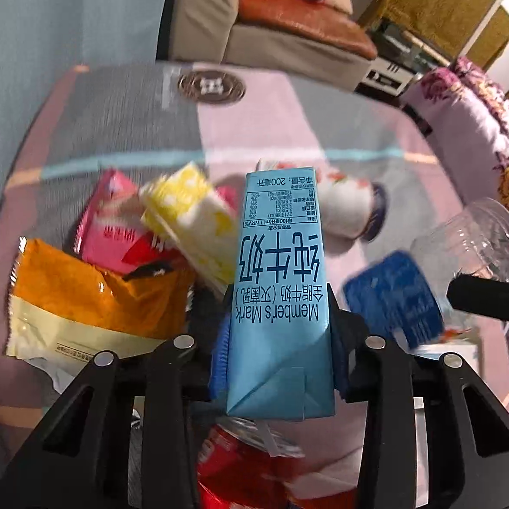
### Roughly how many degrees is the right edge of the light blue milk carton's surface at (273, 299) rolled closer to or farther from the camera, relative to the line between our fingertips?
9 deg closer

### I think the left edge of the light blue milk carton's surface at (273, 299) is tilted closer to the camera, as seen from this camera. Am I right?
no

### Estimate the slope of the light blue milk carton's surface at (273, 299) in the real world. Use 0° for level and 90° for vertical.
28 deg

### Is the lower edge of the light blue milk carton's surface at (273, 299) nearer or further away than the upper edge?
nearer

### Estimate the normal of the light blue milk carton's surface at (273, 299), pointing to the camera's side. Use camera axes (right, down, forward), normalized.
[-0.20, -0.51, -0.83]

